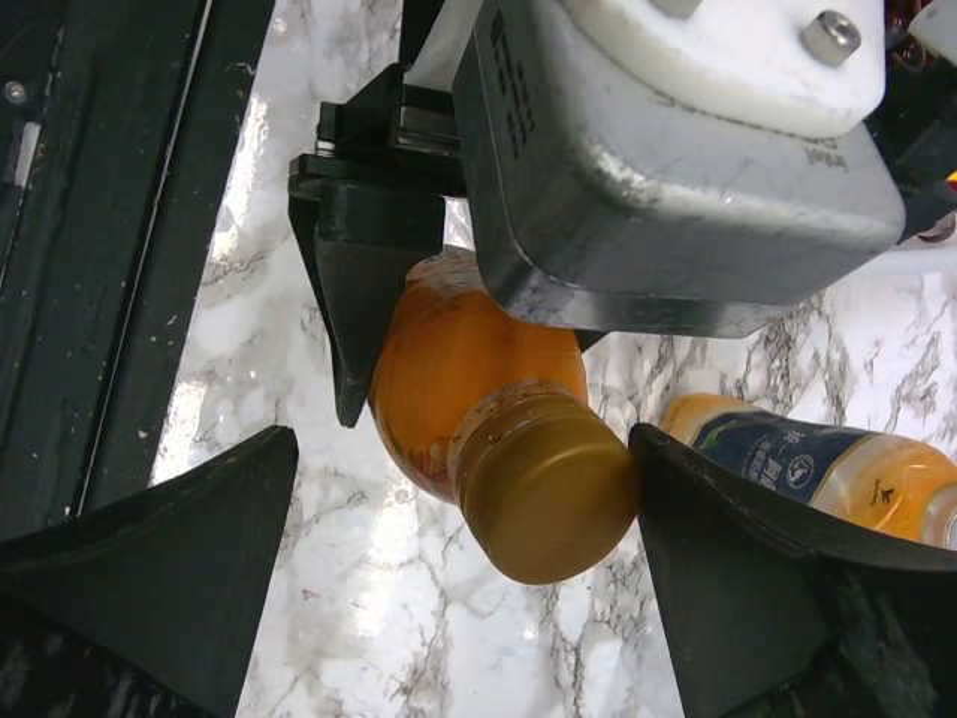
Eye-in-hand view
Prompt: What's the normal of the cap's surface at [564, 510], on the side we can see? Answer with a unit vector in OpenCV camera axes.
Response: (0.31, 0.40, -0.86)

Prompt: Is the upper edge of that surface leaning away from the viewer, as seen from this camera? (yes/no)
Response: No.

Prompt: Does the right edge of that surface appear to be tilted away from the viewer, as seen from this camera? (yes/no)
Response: Yes.

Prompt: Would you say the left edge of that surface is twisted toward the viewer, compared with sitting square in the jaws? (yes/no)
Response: Yes.

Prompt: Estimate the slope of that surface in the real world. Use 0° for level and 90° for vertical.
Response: 22 deg.

